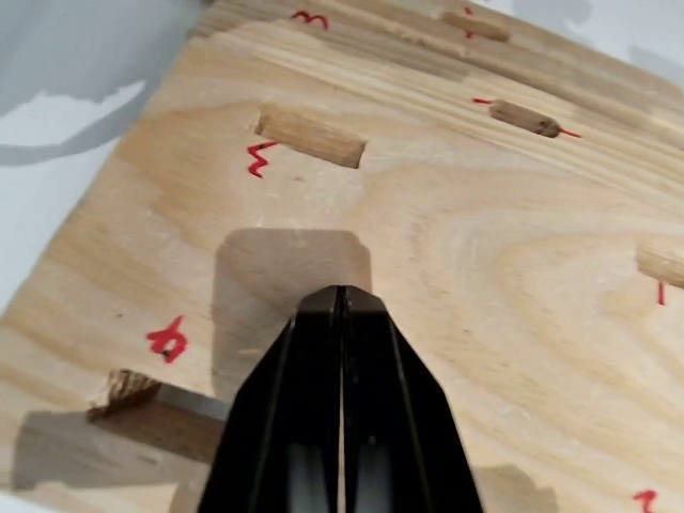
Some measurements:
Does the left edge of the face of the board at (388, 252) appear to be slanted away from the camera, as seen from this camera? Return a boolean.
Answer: False
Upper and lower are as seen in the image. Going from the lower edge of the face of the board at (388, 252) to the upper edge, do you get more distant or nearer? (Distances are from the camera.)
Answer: More distant.
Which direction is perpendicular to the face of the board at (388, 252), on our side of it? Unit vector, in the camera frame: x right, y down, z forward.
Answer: x=0.12, y=-0.37, z=-0.92
